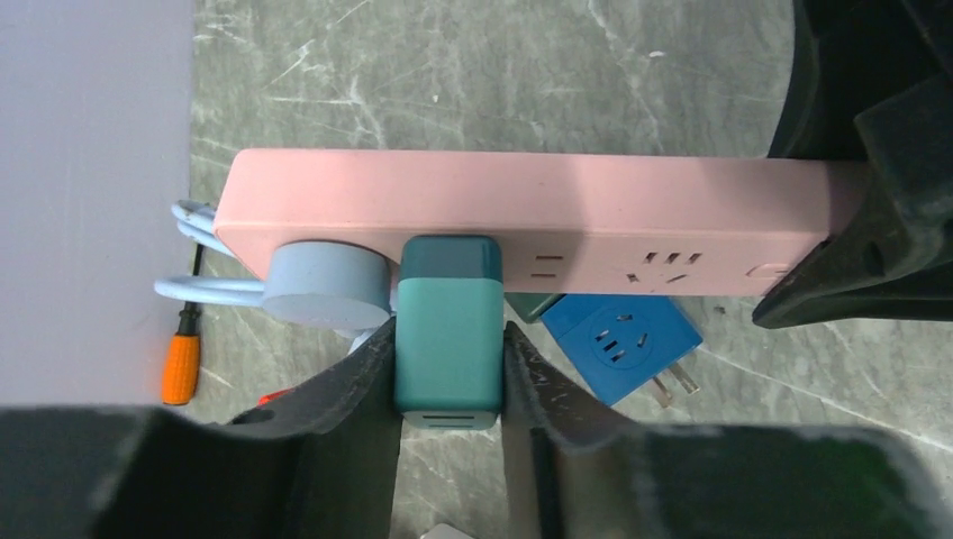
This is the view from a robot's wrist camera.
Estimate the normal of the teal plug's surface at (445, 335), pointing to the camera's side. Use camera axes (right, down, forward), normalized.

(-0.05, -0.37, -0.93)

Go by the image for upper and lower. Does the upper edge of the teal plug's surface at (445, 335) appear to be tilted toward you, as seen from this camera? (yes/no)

no

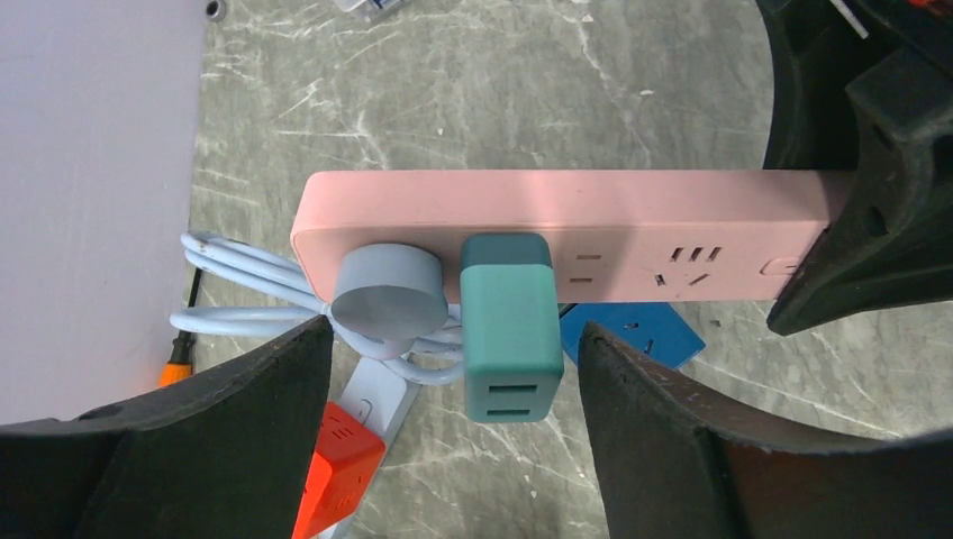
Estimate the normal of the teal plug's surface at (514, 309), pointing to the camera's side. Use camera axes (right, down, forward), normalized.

(0.00, -0.53, -0.85)

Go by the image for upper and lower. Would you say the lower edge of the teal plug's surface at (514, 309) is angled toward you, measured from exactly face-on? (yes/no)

yes

